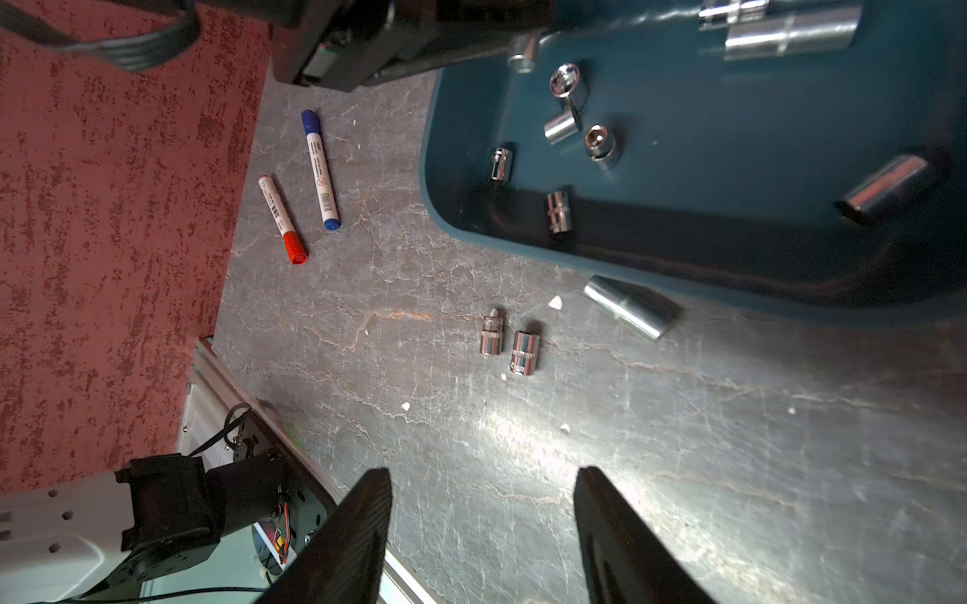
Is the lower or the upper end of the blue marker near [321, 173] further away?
The upper end.
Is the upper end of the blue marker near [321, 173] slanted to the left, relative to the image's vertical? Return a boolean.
True
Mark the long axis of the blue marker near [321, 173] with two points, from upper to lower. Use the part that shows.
[308, 109] and [333, 230]
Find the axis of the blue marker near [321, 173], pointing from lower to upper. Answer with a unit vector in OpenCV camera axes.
[-0.31, -0.91, 0.26]
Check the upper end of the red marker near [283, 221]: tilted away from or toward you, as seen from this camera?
Away from me.
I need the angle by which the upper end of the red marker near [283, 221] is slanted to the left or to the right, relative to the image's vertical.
To the left by 24 deg.
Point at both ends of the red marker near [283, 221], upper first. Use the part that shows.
[262, 175] and [301, 263]
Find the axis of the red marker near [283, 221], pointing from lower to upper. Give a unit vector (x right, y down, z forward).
[-0.55, -0.74, 0.38]
